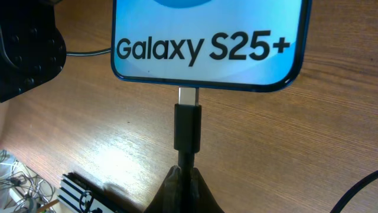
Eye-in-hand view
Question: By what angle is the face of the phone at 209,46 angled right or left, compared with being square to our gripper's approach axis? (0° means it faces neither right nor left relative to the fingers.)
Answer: Left by 27 degrees.

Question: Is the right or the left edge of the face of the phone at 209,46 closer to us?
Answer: Right.

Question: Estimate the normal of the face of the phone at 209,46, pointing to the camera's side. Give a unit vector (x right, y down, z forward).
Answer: (-0.43, 0.08, -0.90)

